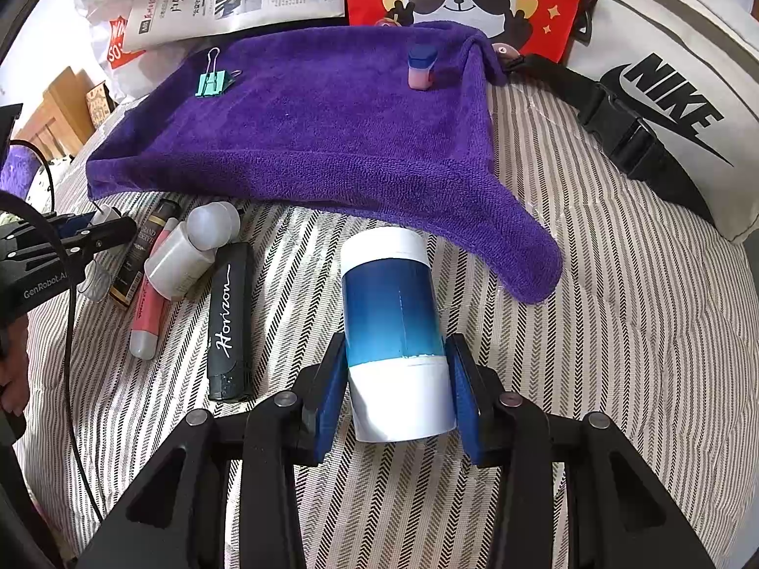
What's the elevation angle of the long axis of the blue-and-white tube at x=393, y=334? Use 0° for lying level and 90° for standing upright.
5°.

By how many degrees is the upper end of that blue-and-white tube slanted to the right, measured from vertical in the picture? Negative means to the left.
-8

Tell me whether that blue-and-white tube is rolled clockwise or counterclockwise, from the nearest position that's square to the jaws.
CCW.

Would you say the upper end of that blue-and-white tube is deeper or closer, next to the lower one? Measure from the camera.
Deeper.

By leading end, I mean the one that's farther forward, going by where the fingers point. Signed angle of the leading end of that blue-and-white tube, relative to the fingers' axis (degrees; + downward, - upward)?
-53

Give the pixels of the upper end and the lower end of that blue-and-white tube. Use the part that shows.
x=379, y=228 and x=408, y=440

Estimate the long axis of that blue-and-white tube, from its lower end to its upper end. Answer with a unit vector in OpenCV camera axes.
(-0.11, -0.94, 0.32)

